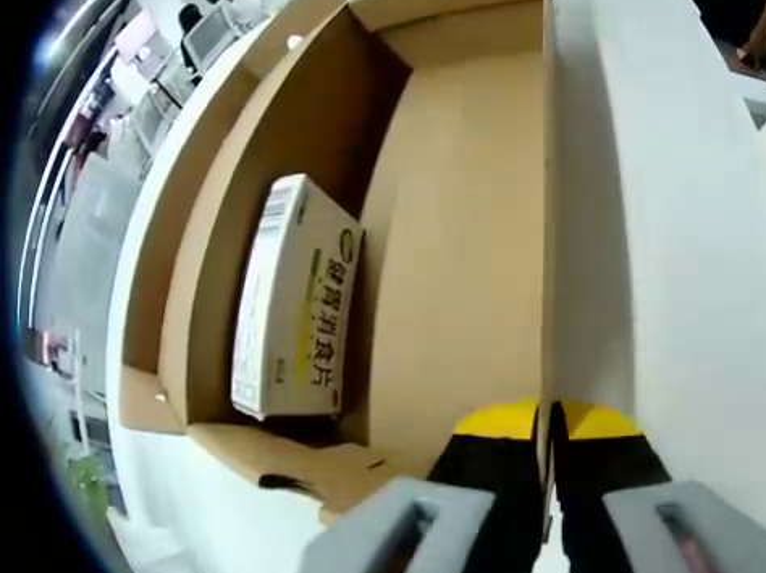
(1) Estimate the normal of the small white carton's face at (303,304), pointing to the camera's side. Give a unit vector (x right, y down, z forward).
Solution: x=0.85, y=0.01, z=-0.53
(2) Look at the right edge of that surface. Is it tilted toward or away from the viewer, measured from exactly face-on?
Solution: Away.
